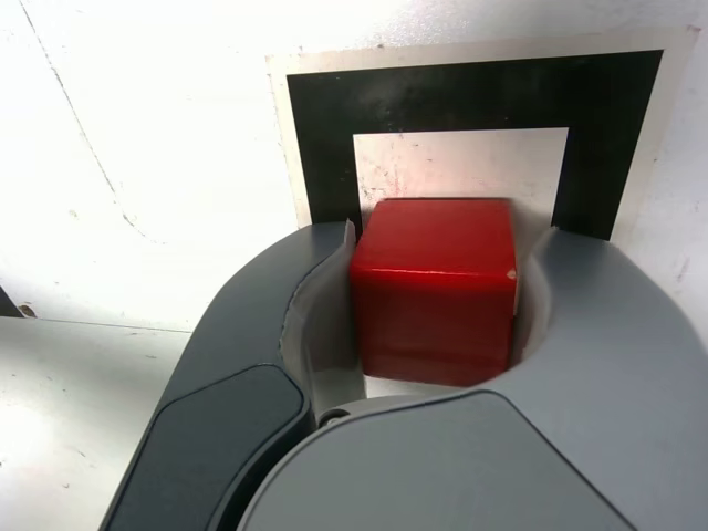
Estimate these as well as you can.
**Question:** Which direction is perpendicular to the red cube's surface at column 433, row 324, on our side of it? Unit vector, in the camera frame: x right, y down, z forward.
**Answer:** x=-0.26, y=0.52, z=-0.81

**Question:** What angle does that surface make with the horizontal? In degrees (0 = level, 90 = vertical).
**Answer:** 5 degrees.

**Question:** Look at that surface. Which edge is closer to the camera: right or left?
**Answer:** Right.

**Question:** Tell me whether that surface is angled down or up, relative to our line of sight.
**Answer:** Down.

